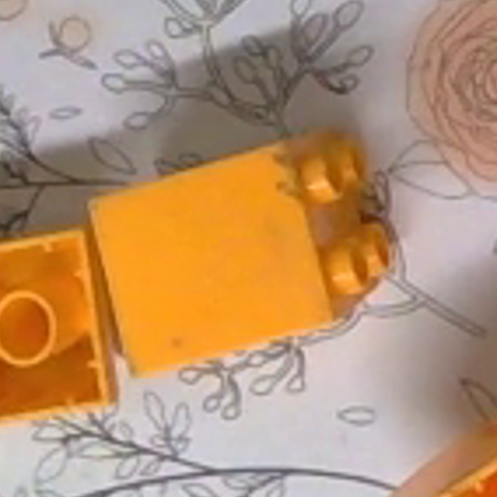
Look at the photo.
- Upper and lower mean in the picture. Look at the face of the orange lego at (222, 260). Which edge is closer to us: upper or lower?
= the upper edge
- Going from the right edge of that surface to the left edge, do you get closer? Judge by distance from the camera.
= no
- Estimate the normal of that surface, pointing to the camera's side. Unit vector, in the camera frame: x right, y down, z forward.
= (-0.32, 0.17, -0.93)
